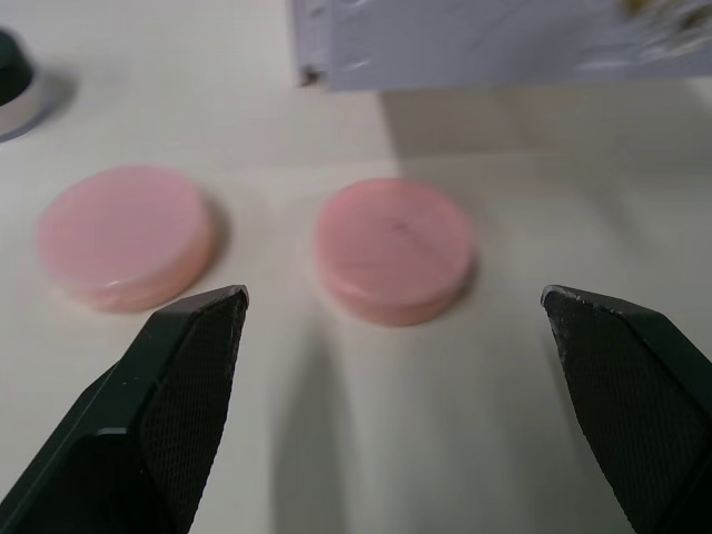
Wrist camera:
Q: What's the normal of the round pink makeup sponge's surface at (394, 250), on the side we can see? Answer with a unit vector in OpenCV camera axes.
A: x=-0.09, y=-0.52, z=-0.85
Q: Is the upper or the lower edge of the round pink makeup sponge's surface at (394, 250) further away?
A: the upper edge
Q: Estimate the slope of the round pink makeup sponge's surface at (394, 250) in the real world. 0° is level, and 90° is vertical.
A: 7°
